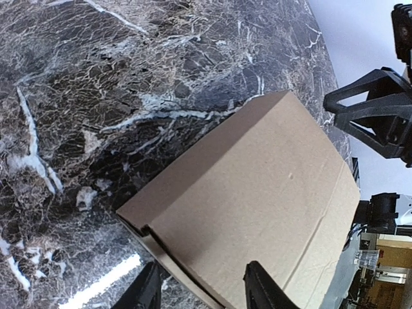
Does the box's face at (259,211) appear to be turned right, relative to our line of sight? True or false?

True.

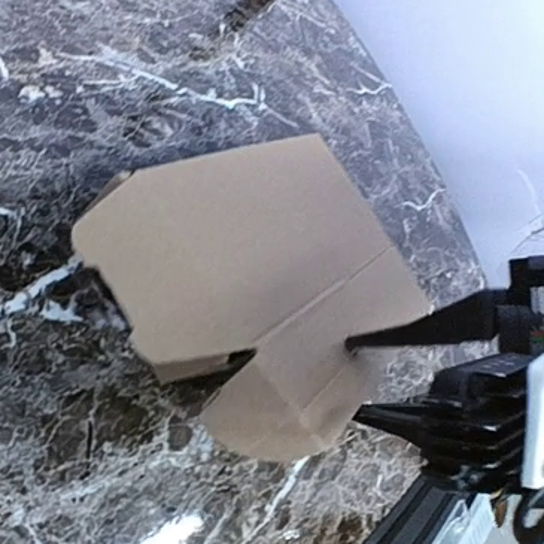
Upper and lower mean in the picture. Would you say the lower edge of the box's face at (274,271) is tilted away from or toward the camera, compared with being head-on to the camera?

Toward the camera.

